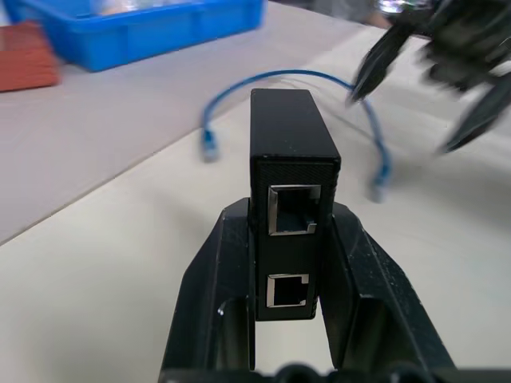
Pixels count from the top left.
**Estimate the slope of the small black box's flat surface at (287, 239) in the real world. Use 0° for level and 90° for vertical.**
73°.

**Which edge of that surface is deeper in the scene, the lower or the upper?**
The lower edge.

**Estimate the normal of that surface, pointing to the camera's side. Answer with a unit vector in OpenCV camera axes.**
(0.07, 0.44, -0.90)

